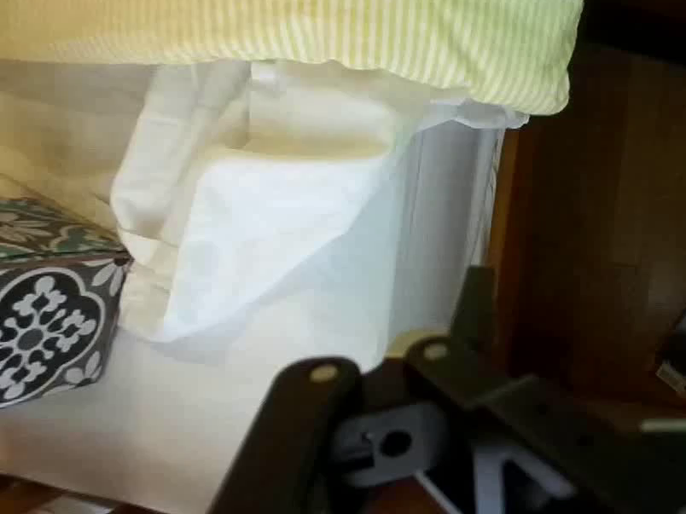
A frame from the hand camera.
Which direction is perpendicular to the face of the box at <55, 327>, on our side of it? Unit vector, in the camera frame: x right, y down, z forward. [0.79, 0.39, -0.47]
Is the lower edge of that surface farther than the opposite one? yes
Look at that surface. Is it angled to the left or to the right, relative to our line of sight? right
